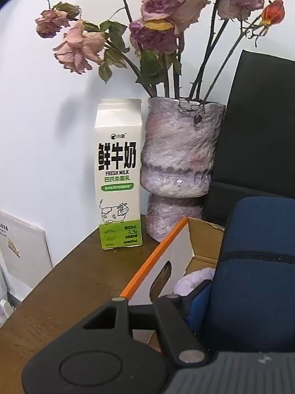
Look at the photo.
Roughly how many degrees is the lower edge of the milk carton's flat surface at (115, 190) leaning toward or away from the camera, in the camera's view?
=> away from the camera by 20°
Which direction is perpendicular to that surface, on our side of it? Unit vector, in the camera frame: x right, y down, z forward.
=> (0.15, 0.36, -0.92)
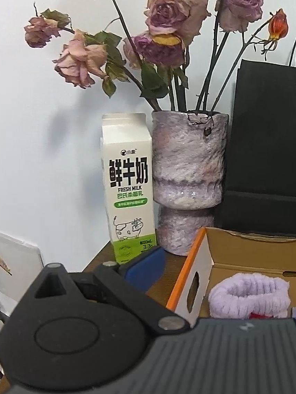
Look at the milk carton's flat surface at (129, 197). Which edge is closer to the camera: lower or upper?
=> the upper edge
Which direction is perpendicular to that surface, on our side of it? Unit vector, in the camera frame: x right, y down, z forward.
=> (0.24, 0.31, -0.92)
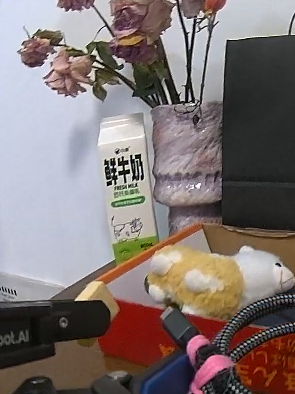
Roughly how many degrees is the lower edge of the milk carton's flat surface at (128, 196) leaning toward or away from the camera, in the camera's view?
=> away from the camera by 9°
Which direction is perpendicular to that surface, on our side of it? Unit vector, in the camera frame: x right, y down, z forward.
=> (-0.03, 0.16, -0.99)
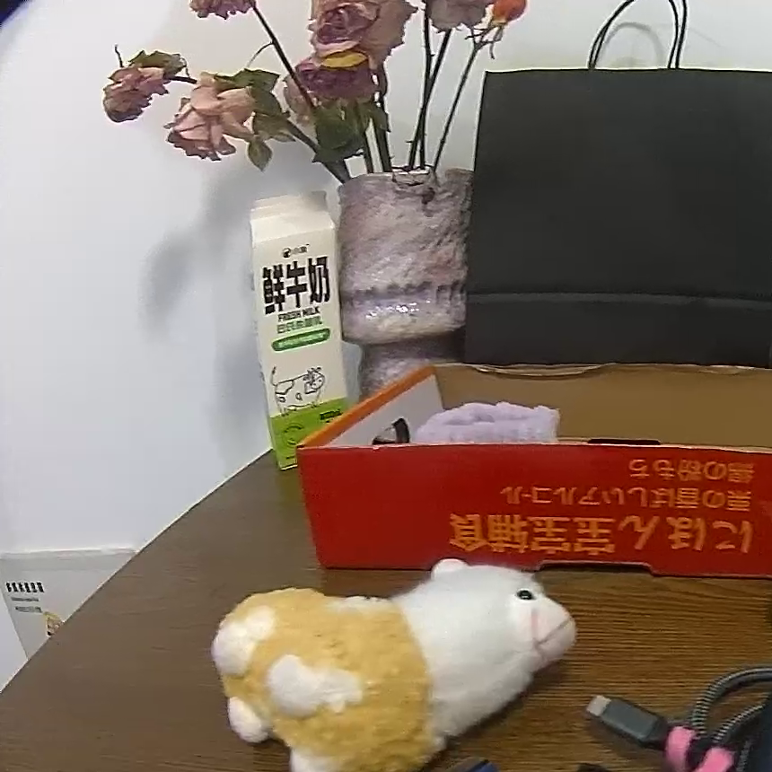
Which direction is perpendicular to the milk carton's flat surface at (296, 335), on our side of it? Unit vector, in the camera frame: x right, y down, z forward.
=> (0.24, 0.14, -0.96)
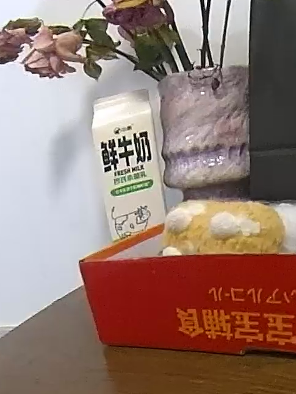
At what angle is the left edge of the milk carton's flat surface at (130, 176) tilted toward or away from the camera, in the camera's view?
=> away from the camera by 4°
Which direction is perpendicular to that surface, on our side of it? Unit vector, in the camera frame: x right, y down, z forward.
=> (-0.03, 0.07, -1.00)
